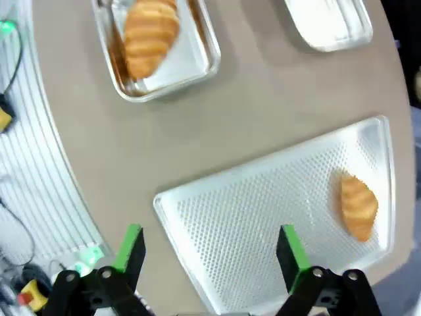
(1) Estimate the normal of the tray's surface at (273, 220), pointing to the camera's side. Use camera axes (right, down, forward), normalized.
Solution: (0.04, 0.20, -0.98)
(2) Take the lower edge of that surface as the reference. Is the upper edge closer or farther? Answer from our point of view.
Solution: closer
